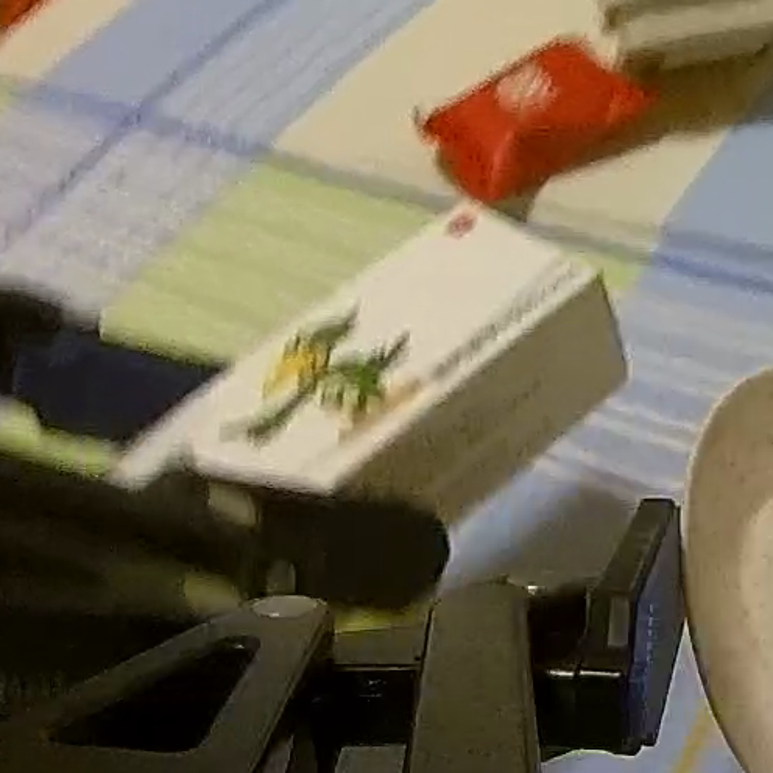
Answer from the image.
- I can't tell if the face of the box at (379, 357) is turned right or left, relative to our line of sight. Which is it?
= left
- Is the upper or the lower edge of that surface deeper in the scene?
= upper
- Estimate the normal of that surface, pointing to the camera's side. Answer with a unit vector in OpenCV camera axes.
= (-0.28, -0.69, -0.67)
